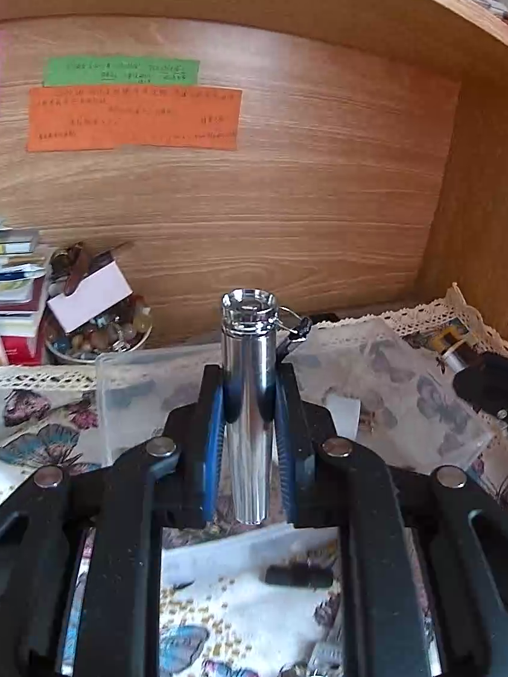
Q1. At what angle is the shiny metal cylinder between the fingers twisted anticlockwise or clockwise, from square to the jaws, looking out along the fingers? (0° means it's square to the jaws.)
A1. 1 degree anticlockwise

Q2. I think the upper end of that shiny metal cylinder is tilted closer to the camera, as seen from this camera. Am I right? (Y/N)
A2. Y

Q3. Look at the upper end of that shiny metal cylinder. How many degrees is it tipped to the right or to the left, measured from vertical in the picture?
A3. 1 degree left

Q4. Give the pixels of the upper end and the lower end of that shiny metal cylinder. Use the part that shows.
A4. (x=249, y=289) and (x=253, y=524)

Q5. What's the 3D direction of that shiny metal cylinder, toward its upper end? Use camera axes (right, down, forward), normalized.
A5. x=-0.01, y=-0.95, z=-0.32

